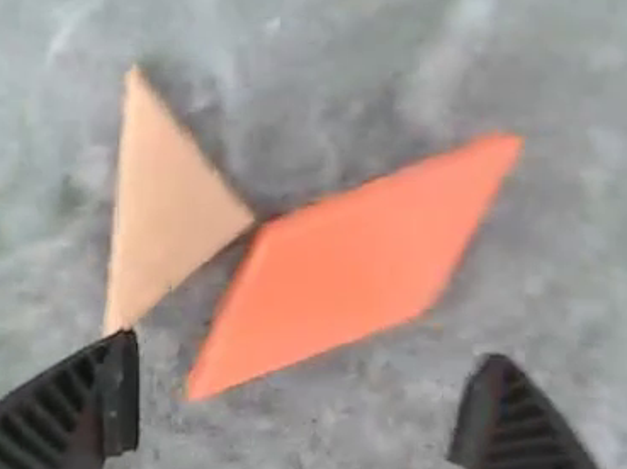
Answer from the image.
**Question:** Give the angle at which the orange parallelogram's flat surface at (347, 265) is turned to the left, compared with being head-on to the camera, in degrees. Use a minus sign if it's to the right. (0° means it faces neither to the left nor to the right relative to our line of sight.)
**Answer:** -18

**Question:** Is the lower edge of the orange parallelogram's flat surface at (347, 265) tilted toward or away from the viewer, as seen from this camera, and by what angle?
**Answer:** 21° away from the viewer

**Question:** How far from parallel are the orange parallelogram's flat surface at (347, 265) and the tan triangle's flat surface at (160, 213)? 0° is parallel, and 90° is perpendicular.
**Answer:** 7°

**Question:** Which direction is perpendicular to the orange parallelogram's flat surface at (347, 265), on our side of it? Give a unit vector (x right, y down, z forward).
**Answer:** (0.25, 0.30, -0.92)

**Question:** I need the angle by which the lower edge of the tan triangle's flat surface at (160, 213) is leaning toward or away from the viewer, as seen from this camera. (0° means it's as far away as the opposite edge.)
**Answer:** 12° away from the viewer

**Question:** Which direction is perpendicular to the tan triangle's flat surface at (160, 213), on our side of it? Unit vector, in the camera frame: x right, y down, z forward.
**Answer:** (0.15, 0.24, -0.96)

